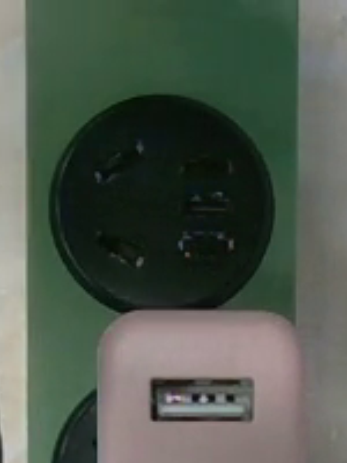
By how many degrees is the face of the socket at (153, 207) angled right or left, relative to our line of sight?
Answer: Left by 5 degrees.
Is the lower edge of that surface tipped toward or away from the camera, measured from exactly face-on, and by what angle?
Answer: Toward by 17 degrees.
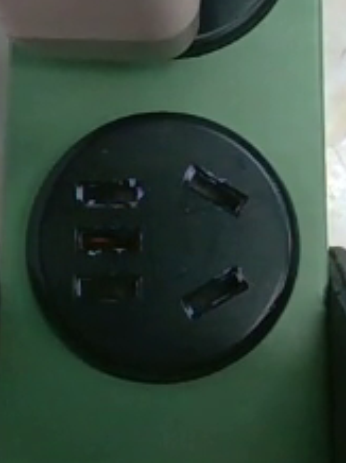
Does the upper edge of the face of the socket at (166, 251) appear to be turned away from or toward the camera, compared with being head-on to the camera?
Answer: Away.
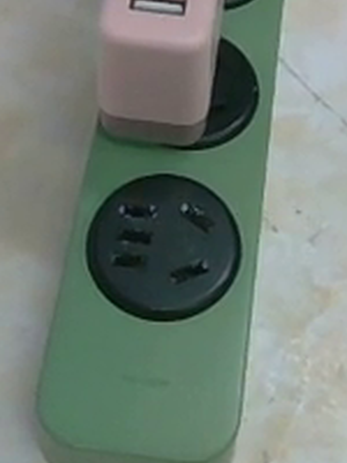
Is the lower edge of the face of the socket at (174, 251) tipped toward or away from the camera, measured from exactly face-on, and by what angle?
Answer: Toward by 22 degrees.
